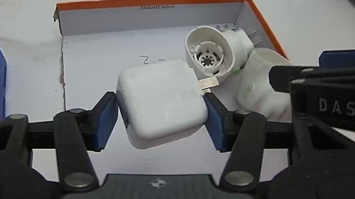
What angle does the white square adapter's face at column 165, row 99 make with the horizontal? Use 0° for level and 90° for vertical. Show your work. Normal (right, down, forward): x=0.21, y=-0.43, z=-0.88
Up: x=0.20, y=-0.46, z=-0.86
Result: 2 degrees
